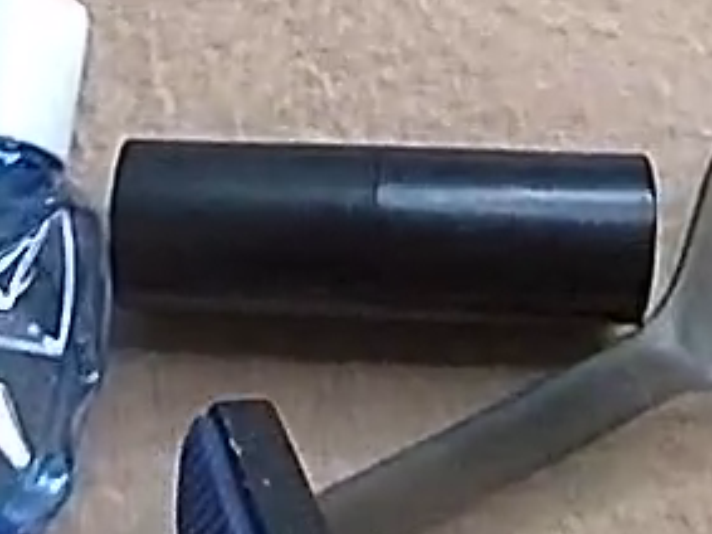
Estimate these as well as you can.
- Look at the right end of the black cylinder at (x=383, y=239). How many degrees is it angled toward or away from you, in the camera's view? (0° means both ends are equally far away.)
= 0 deg
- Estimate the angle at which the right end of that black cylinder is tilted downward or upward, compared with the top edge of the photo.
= 3 deg down
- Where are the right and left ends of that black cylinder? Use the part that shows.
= (x=657, y=250) and (x=108, y=223)
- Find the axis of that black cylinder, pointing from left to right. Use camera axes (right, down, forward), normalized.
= [1.00, 0.06, -0.01]
